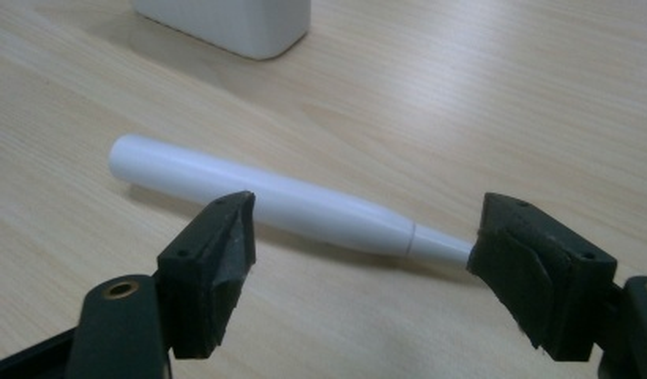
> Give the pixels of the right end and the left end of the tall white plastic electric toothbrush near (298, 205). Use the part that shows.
(468, 257) and (112, 148)
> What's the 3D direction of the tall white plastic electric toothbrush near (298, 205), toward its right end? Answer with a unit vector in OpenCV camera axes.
x=0.95, y=0.28, z=-0.17
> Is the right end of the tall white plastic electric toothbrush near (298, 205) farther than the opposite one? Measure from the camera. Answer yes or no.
No.
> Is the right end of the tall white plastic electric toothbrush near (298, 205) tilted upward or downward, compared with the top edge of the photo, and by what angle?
Downward by 17 degrees.
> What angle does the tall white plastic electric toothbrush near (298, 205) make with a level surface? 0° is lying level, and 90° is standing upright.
0 degrees.
